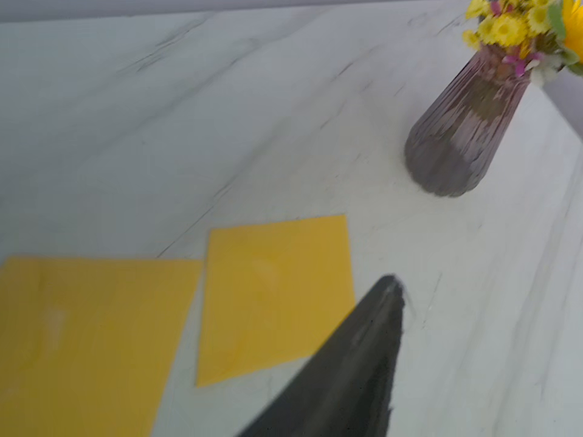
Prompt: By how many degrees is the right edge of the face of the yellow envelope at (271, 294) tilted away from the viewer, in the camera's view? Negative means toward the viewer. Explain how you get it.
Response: Normal (right, down, forward): x=0.12, y=-0.46, z=-0.88
Result: 5

